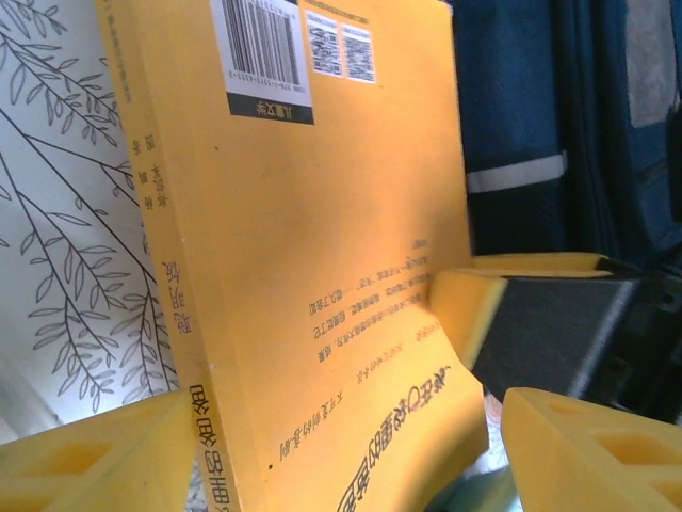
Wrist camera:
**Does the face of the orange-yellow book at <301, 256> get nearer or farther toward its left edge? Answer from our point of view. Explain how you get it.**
Normal (right, down, forward): x=0.74, y=-0.03, z=-0.67
Result: Nearer.

